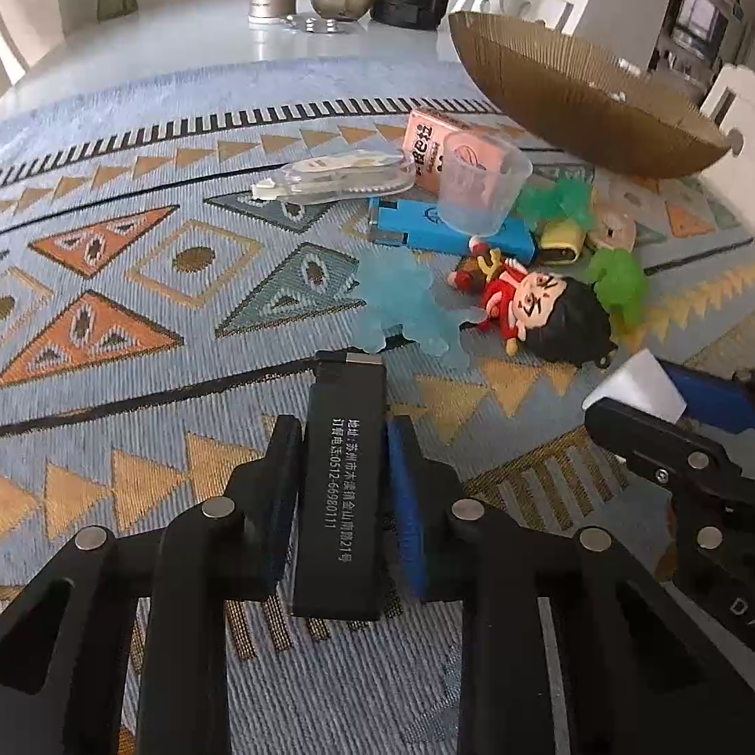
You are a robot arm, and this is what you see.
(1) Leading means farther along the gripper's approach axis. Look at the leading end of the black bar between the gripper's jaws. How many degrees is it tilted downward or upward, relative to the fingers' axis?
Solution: upward by 41 degrees
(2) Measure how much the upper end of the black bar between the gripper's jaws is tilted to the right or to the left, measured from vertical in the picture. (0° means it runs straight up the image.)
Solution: to the right by 3 degrees
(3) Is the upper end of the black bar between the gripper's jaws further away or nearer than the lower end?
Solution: further away
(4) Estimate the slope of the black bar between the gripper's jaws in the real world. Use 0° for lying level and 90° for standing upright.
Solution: 5 degrees
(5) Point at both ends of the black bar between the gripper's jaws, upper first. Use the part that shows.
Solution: (348, 353) and (335, 619)
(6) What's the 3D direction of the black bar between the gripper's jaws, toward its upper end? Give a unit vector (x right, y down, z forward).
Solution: [0.00, -0.90, 0.44]
